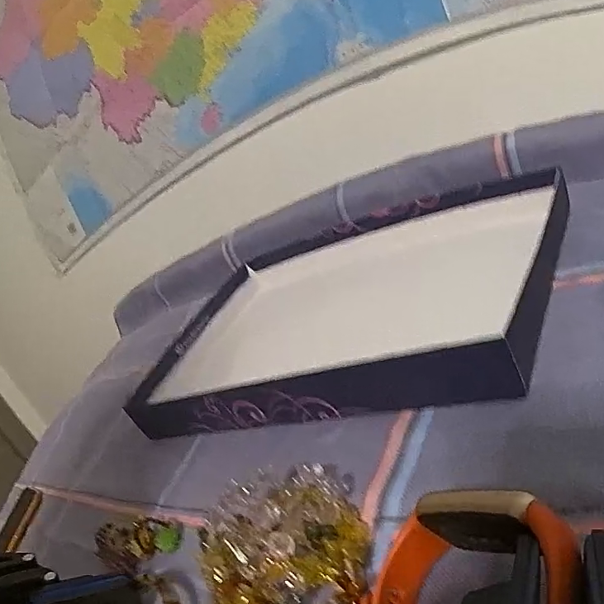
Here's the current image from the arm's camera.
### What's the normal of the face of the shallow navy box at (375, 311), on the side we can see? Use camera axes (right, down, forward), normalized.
(-0.52, -0.78, -0.35)

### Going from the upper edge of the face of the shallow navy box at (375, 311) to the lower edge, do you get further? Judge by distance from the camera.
No

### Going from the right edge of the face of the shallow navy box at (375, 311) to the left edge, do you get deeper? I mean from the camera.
Yes

